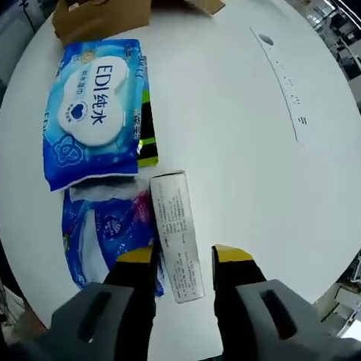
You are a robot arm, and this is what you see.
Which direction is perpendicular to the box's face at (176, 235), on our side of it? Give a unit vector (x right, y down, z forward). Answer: x=0.14, y=-0.02, z=-0.99
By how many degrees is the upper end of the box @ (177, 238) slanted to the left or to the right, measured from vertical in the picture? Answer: To the left by 10 degrees.
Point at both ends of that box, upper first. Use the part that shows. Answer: (166, 173) and (190, 301)
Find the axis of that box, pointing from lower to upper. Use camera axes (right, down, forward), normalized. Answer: x=-0.15, y=-0.99, z=0.00
